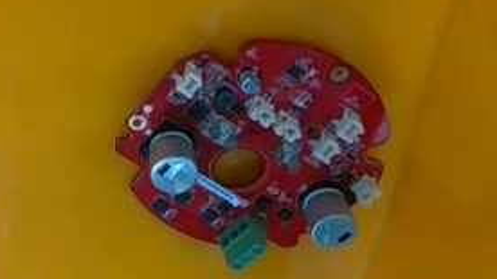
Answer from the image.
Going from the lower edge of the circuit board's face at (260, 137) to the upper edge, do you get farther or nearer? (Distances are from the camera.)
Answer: Nearer
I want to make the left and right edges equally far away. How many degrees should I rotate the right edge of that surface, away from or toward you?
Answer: Turn it 13 deg toward me
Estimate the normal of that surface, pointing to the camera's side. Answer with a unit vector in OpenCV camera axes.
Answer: (0.17, 0.60, -0.78)
